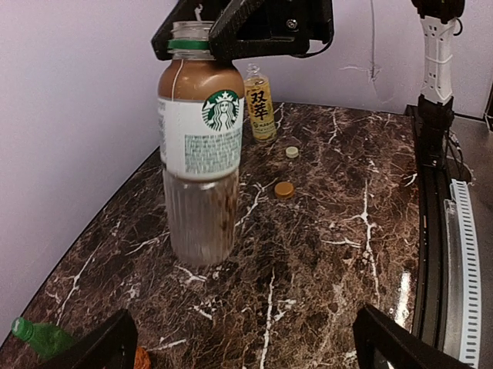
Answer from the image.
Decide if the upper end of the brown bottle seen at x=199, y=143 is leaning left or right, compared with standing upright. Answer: right
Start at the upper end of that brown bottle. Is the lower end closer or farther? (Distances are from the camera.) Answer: farther
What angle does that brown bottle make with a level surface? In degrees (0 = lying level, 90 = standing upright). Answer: 71 degrees
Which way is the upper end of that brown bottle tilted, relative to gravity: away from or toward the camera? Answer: away
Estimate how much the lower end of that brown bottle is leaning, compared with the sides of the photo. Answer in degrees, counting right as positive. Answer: 2
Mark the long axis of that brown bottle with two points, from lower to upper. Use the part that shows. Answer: x=206, y=264 and x=198, y=21
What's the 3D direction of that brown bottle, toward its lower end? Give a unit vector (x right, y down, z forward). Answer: (-0.04, 0.88, 0.47)
